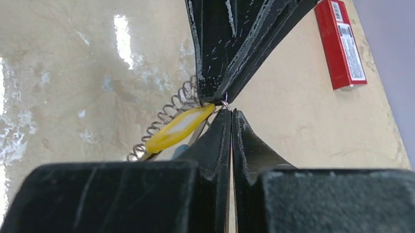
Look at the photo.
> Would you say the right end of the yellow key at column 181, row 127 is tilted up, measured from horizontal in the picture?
yes
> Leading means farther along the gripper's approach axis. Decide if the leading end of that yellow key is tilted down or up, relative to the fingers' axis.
down
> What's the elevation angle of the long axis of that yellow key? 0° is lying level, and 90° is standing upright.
21 degrees
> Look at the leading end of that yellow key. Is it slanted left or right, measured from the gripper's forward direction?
right
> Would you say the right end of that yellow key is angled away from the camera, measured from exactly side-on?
yes
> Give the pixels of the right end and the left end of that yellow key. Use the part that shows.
column 214, row 105 and column 146, row 149
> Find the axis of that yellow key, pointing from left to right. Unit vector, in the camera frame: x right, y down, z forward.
[0.59, -0.40, 0.70]
